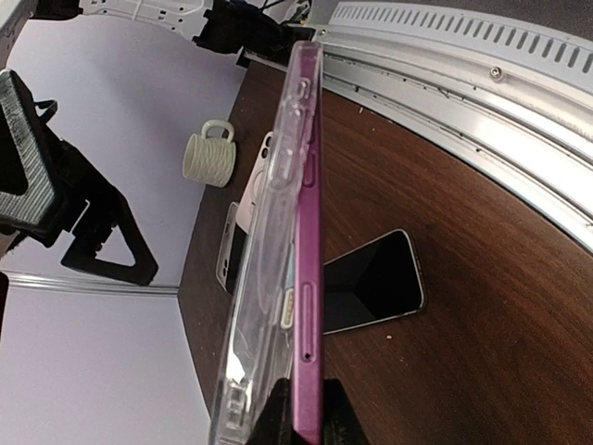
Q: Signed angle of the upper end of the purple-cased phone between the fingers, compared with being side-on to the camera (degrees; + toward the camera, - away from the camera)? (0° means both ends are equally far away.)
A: -19
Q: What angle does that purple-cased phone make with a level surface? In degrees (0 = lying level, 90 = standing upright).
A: 7 degrees
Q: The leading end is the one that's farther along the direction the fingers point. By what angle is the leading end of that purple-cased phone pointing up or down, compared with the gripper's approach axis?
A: up by 47 degrees
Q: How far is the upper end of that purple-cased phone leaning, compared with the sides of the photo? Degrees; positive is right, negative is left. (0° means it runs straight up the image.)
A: 1
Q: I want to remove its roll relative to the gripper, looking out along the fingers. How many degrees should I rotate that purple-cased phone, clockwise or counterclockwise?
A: turn it counterclockwise by 2 degrees
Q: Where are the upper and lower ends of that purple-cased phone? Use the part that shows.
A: (313, 86) and (305, 444)
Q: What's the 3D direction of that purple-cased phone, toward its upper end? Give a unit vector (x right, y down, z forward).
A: [0.04, -0.93, 0.36]
